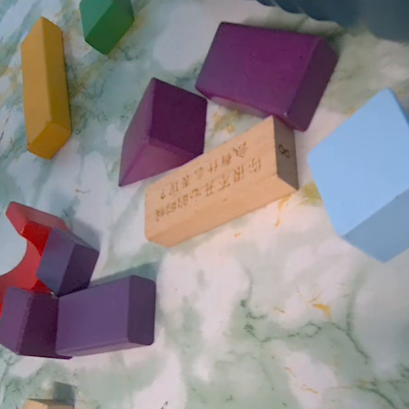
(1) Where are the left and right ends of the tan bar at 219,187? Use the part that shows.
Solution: 141,226 and 298,147
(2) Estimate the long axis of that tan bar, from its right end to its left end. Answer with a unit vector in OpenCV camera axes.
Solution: (-0.73, 0.34, 0.59)
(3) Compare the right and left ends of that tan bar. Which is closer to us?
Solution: Right
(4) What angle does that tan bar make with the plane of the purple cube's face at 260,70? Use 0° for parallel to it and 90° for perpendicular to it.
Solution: 1°
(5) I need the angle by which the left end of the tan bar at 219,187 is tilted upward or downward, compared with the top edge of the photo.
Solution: 27° down
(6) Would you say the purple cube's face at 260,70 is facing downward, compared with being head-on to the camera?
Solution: No
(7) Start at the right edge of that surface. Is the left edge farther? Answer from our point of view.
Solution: Yes
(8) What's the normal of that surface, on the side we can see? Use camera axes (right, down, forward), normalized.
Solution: (-0.69, -0.31, -0.65)
